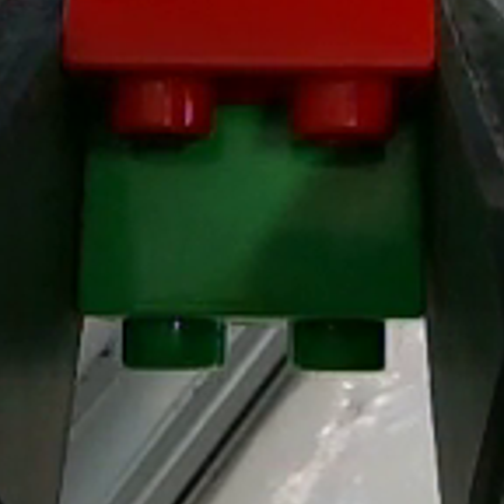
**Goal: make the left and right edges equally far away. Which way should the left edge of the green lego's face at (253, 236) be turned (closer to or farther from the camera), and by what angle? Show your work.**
Normal (right, down, forward): x=-0.09, y=0.10, z=-0.99
Result: turn it closer to the camera by 5°

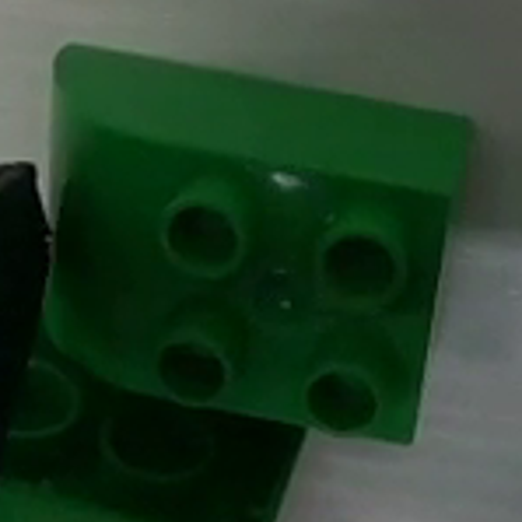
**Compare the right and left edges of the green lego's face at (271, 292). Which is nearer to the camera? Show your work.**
Normal (right, down, forward): x=-0.26, y=0.44, z=-0.86
Result: right

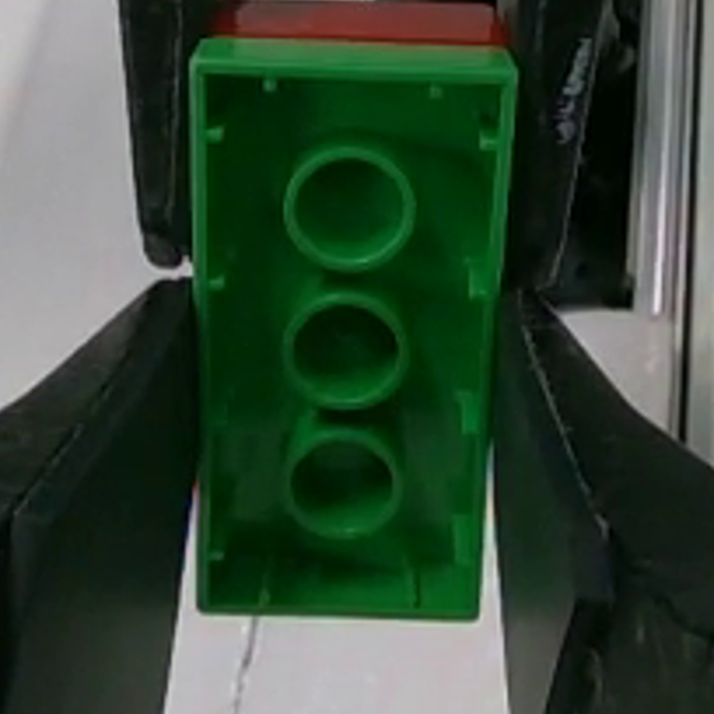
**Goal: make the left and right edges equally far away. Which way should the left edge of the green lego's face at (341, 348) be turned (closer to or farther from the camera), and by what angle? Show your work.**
Normal (right, down, forward): x=0.00, y=0.48, z=-0.87
Result: turn it closer to the camera by 1°

